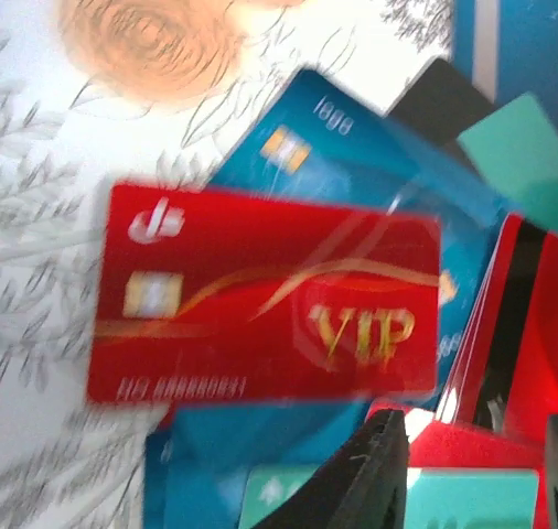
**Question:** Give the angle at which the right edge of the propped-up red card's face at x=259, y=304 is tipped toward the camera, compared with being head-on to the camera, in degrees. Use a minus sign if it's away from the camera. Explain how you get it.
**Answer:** Normal (right, down, forward): x=0.06, y=-0.13, z=-0.99
Result: -1

